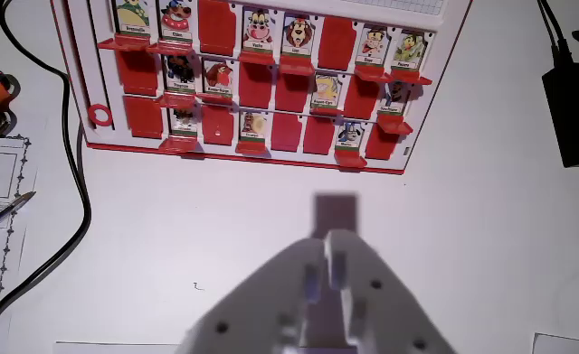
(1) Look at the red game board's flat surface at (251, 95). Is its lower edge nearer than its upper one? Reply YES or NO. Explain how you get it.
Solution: Normal (right, down, forward): x=0.07, y=0.53, z=-0.84
Result: NO
